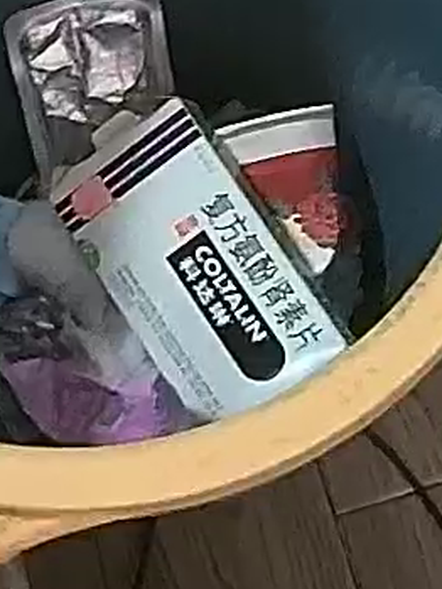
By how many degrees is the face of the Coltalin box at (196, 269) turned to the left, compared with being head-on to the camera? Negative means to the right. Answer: 18
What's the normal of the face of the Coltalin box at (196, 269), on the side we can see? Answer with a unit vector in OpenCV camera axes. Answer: [-0.28, -0.02, -0.96]
